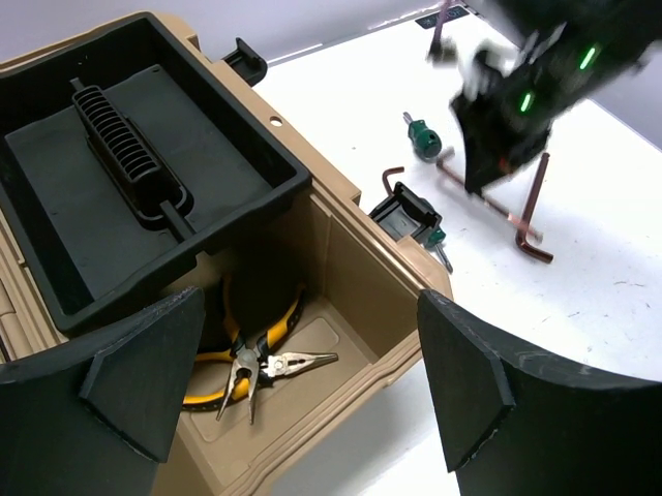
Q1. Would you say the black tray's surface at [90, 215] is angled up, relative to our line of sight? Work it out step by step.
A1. Normal (right, down, forward): [0.01, -0.48, -0.88]
Result: Yes.

